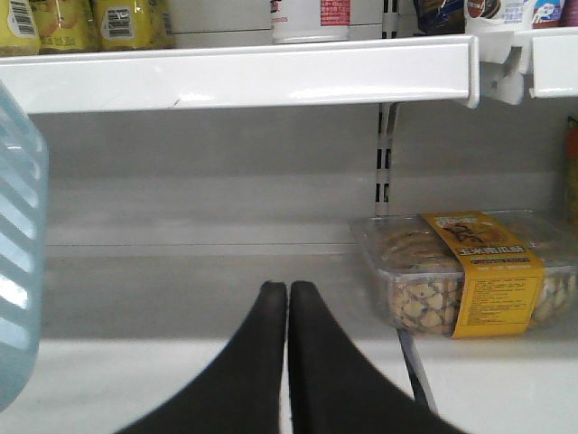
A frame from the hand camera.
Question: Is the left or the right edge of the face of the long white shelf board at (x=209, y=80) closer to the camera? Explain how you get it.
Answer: Normal (right, down, forward): x=-0.08, y=0.15, z=-0.99
Result: right

